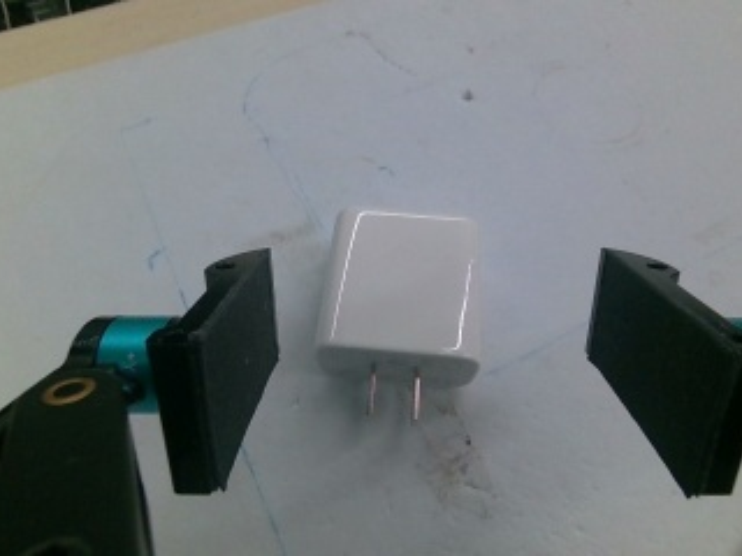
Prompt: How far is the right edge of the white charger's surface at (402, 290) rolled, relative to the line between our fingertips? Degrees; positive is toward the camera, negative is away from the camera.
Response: -2

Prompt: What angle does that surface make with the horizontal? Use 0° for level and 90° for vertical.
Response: 2°

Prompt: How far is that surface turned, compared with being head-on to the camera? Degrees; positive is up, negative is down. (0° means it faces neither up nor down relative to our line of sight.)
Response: 30

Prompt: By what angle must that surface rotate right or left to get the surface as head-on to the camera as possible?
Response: turn it 4° left

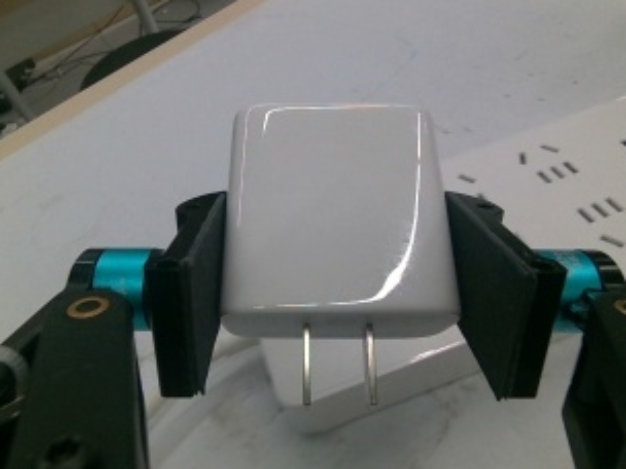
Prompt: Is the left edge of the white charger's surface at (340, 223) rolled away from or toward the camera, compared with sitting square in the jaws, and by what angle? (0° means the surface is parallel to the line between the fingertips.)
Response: 0°

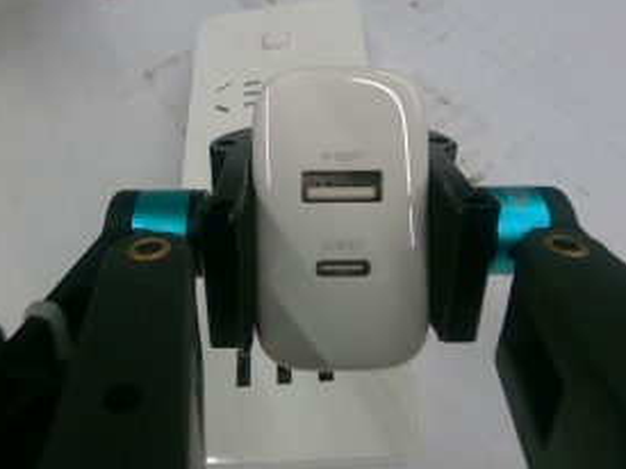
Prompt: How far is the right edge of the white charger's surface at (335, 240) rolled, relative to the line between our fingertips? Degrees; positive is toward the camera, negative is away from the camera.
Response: 3

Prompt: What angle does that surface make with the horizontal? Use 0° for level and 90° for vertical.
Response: 32°

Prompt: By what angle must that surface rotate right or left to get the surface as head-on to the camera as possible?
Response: turn it 2° left

